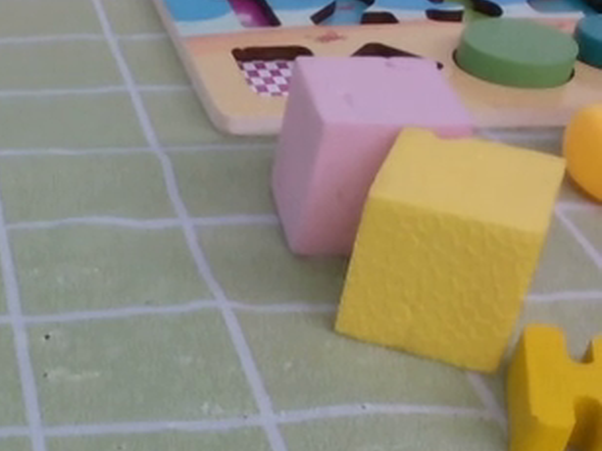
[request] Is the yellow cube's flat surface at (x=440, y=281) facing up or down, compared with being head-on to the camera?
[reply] Down.
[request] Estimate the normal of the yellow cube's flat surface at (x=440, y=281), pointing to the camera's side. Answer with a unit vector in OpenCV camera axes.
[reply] (-0.25, 0.44, -0.86)
